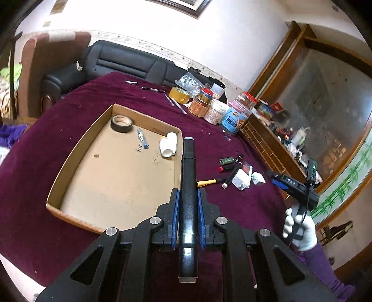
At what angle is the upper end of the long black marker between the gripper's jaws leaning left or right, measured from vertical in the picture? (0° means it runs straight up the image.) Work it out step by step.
Ends: upper column 189, row 137; lower column 188, row 283
Result: 0 degrees
